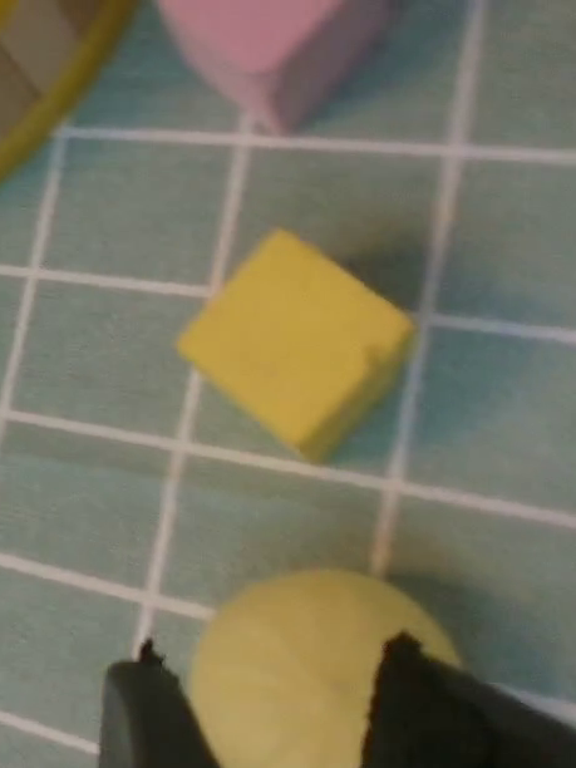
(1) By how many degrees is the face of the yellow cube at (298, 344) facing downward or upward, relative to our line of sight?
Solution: up by 13°
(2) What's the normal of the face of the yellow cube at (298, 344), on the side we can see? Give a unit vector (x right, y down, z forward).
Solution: [-0.07, -0.20, -0.98]
